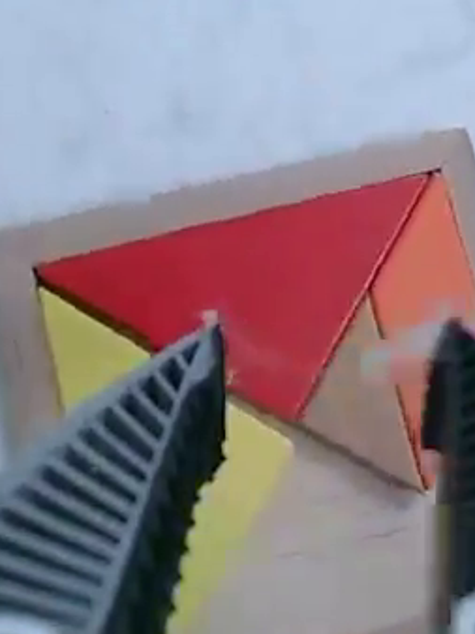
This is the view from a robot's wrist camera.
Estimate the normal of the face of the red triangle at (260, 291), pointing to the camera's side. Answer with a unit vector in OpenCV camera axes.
[0.14, -0.01, -0.99]
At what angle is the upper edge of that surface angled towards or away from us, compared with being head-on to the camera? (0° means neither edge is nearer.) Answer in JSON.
{"direction": "away", "degrees": 2}
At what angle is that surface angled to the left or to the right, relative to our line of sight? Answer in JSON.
{"direction": "right", "degrees": 9}
